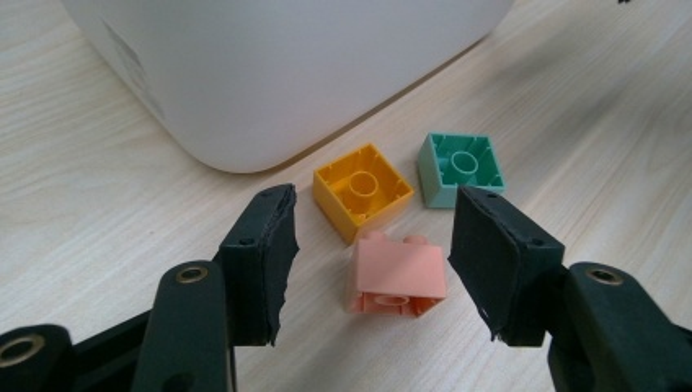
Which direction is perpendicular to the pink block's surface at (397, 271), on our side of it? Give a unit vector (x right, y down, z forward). x=0.15, y=-0.52, z=-0.84
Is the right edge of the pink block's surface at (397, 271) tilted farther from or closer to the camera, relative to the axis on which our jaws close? farther
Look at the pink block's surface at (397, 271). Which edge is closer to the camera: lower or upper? lower
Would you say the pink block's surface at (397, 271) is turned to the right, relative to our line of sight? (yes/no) yes
